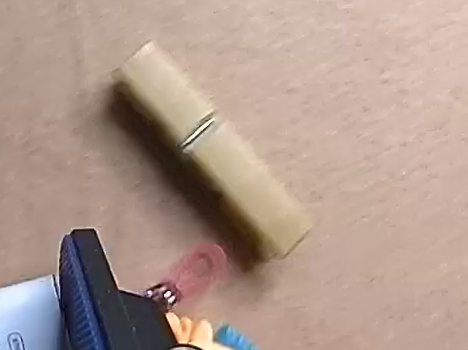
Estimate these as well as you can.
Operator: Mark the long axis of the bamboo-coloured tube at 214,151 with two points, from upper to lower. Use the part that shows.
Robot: 132,55 and 292,249
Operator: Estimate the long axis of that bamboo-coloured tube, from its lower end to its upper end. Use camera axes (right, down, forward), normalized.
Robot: (-0.64, -0.76, -0.07)
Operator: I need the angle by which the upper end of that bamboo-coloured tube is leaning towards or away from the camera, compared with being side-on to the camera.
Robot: towards by 1°
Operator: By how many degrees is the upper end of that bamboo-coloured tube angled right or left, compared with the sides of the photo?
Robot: left by 40°
